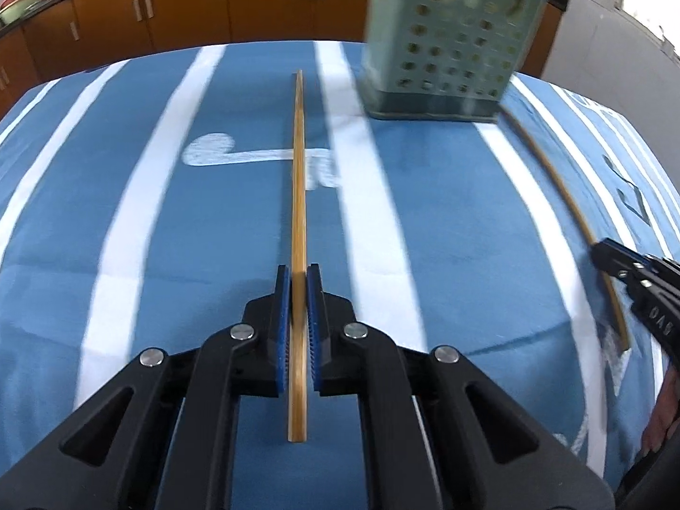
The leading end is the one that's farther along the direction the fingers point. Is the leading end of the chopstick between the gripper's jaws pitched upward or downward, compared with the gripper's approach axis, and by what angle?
up by 34°
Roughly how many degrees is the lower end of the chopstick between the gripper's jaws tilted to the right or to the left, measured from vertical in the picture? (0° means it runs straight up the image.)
0°
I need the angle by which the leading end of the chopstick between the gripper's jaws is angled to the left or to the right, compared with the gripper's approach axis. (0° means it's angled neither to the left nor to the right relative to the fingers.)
0°
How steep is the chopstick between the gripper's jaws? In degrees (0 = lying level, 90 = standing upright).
2°
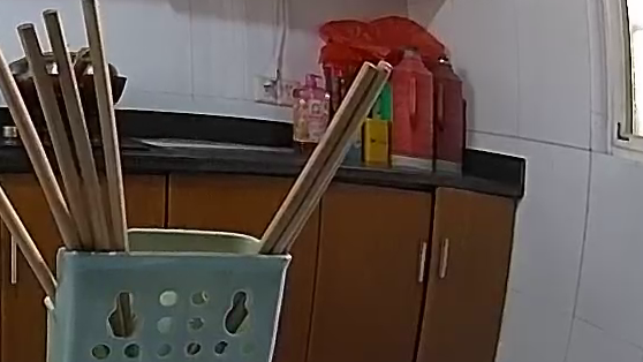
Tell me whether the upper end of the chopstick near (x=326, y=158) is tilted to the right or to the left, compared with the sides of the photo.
right
